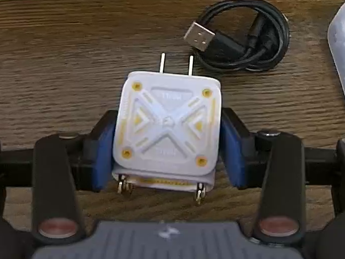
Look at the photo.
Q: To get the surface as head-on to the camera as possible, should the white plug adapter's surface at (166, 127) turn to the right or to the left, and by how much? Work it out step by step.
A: Normal (right, down, forward): [0.01, -0.26, -0.97]
Result: 0°.
